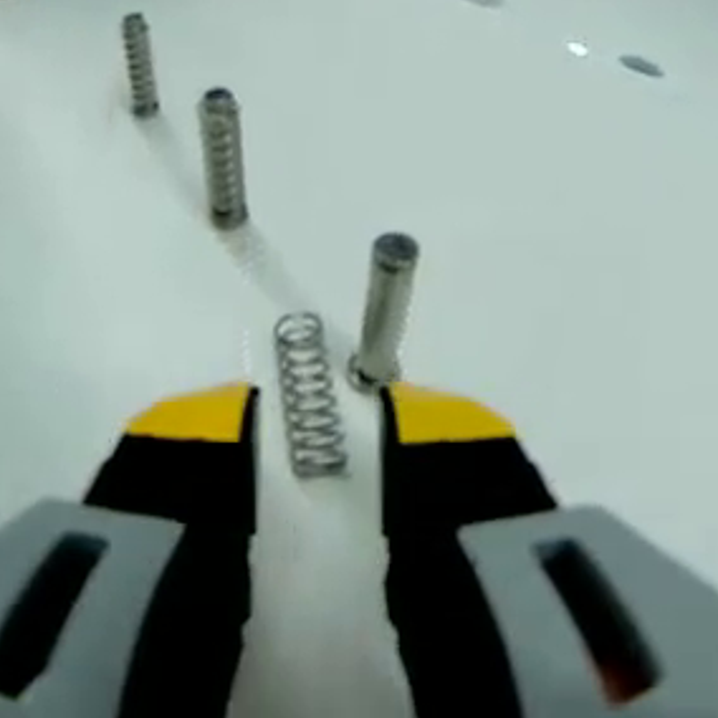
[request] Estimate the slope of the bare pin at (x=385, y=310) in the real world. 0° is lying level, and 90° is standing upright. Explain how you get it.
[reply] Ends: upper (x=398, y=232); lower (x=371, y=388)
Axis, lower to upper (right, down, forward): [0.07, -0.56, -0.83]
Up: [0.08, -0.56, -0.83]
Result: 90 degrees
